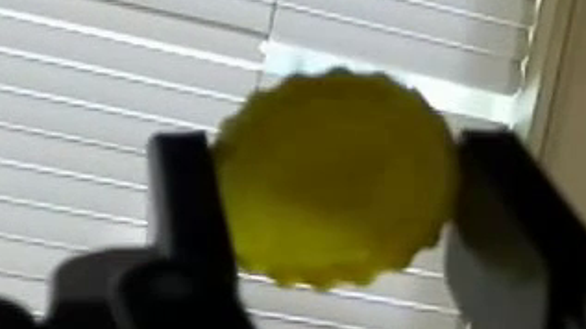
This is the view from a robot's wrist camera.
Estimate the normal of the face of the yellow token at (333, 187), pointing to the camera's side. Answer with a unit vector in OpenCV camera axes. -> (0.17, -0.11, -0.98)
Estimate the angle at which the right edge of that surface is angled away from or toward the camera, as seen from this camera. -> away from the camera by 12 degrees
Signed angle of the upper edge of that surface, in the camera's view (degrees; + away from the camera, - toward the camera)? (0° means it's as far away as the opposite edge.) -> 6
